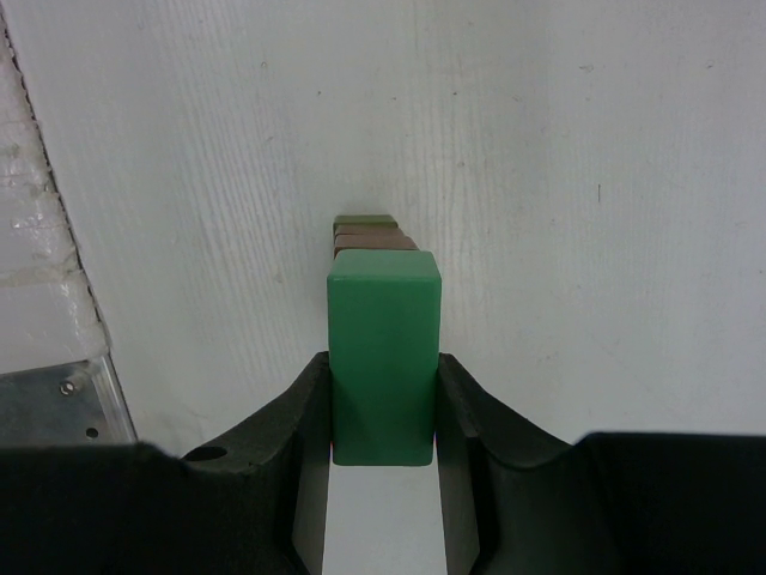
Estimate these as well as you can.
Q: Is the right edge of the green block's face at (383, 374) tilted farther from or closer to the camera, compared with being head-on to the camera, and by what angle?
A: Farther by 1°
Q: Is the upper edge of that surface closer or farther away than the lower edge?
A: Closer
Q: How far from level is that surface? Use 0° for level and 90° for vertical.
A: 3°
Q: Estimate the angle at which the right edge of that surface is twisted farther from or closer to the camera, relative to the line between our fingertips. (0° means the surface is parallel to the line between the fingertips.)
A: Farther by 2°
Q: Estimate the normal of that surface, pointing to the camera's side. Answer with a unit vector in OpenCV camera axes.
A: [0.02, 0.29, -0.96]
